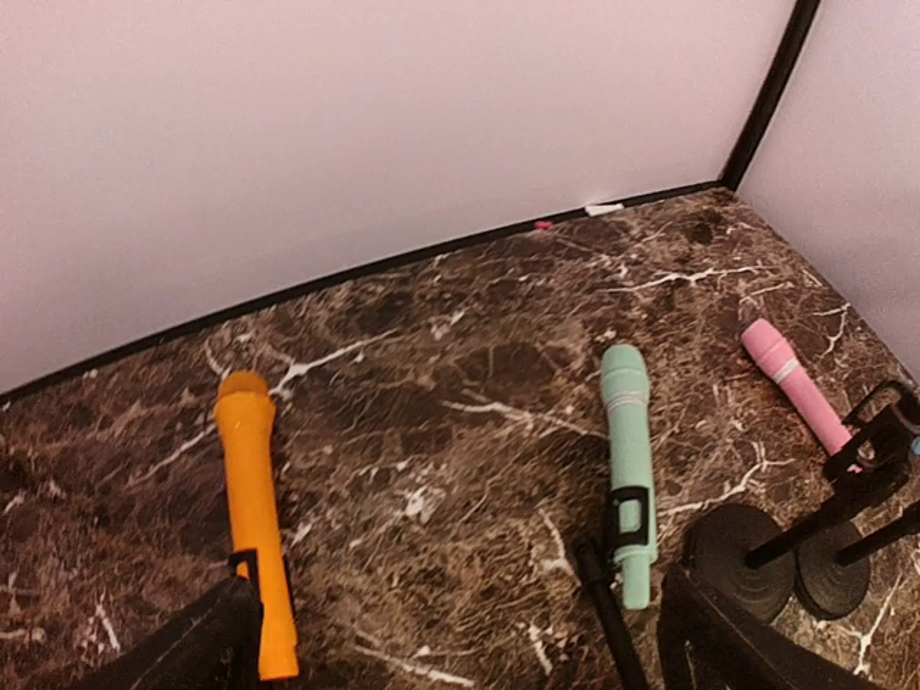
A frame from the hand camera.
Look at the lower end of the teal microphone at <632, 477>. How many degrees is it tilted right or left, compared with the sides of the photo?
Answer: Right by 3 degrees
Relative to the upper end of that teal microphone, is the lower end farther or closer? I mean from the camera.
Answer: Closer
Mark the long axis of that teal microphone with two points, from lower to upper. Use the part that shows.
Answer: <634, 610> and <620, 344>
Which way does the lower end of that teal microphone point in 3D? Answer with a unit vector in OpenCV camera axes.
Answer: x=-0.14, y=0.72, z=-0.68
